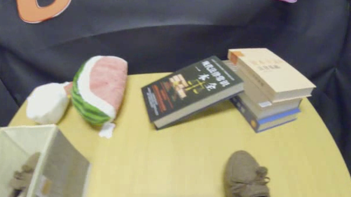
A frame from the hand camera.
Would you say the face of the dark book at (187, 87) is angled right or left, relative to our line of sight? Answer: Left.
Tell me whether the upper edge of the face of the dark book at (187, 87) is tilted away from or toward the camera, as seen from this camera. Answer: Away from the camera.
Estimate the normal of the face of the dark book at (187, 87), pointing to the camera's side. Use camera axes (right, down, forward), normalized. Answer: (-0.35, -0.64, -0.69)
